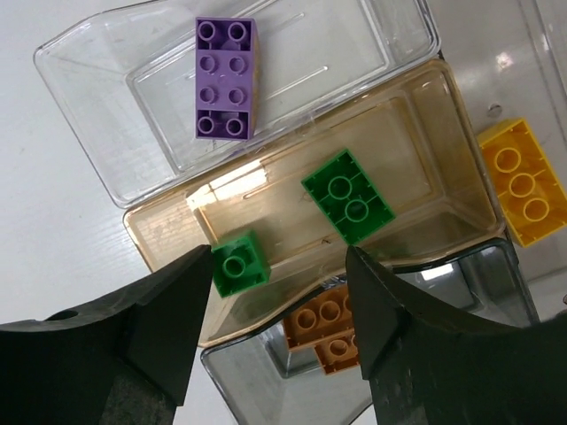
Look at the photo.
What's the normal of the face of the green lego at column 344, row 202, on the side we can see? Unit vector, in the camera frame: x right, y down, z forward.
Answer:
[-0.12, 0.15, -0.98]
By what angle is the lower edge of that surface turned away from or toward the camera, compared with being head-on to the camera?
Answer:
7° away.
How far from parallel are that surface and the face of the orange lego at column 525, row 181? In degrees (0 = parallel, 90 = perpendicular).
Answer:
2°.
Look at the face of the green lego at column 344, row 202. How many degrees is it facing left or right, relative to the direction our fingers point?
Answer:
7° left.
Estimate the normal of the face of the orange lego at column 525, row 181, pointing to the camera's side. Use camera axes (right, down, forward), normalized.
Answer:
[-0.10, 0.19, -0.98]
